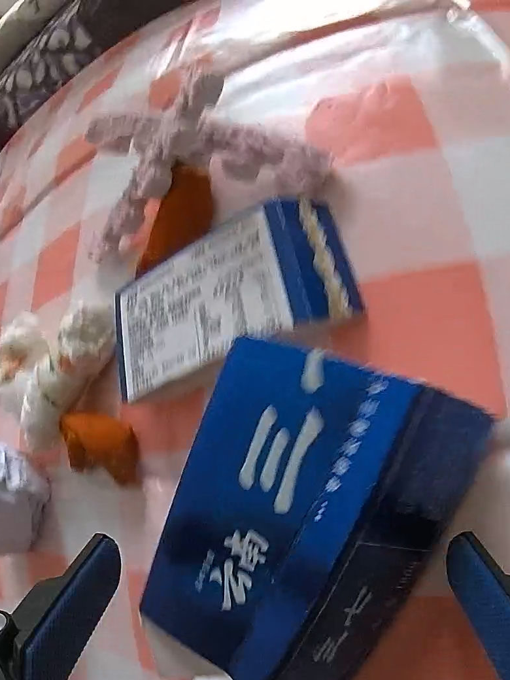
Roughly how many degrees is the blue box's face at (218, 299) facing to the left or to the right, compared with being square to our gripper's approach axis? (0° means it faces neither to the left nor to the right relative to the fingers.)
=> 28 degrees left
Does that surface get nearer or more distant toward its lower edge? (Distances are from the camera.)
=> Nearer
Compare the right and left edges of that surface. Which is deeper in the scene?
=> Left
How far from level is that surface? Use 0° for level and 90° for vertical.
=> 1 degree
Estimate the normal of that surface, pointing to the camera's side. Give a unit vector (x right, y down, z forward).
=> x=-0.51, y=-0.27, z=-0.82
